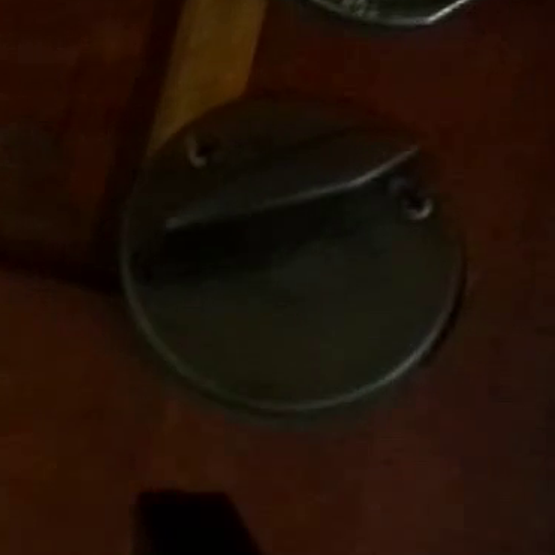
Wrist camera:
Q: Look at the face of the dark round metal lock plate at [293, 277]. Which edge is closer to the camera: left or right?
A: The left edge
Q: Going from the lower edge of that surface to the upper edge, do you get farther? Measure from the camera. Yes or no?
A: Yes
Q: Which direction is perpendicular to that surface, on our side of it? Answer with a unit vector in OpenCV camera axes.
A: (0.16, -0.29, -0.94)
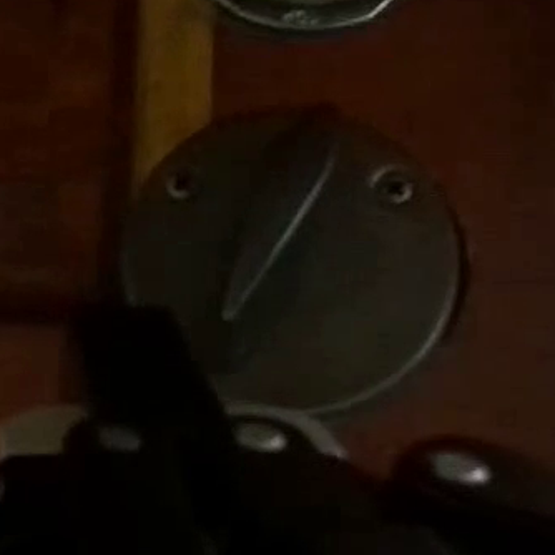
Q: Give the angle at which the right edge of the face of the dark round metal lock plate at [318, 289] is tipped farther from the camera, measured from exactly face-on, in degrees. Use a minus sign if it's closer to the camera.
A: 5
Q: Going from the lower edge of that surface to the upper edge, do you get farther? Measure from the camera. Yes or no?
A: Yes
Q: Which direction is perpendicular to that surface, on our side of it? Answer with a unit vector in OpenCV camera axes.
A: (0.06, -0.27, -0.96)
